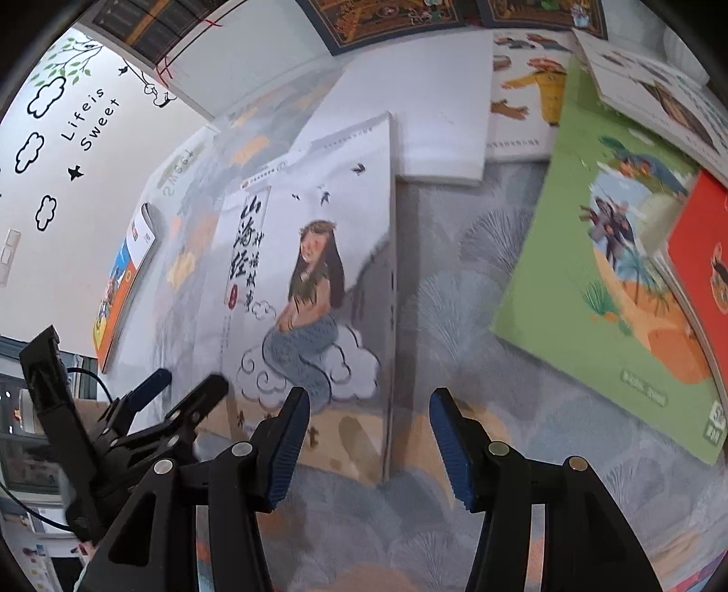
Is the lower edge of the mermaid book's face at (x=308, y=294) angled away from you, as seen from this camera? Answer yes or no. no
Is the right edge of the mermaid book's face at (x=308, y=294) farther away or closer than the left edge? closer
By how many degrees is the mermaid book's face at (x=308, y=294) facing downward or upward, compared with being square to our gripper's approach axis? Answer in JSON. {"direction": "up", "degrees": 27}
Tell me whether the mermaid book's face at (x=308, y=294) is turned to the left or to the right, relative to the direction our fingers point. left
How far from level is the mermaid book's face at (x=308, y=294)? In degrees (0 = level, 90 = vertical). 4°
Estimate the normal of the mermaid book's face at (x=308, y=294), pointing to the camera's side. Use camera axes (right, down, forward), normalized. (-0.46, -0.27, -0.85)
